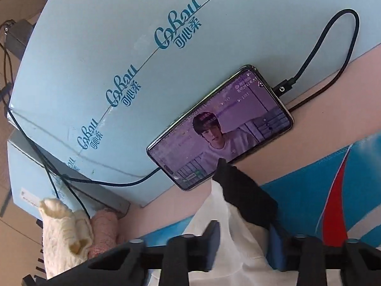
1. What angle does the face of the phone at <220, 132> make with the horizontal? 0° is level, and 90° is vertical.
72 deg
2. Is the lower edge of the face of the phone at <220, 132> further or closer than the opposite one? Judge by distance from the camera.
Further
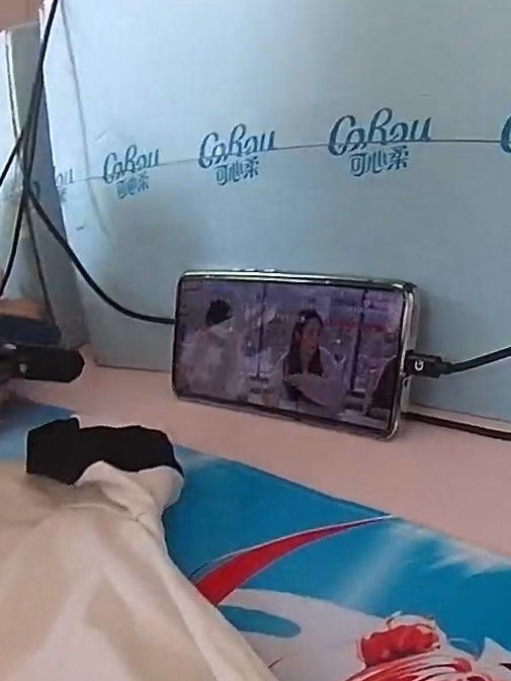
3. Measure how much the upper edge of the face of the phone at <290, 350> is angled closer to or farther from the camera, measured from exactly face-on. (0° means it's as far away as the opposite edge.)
Closer to the camera by 2 deg
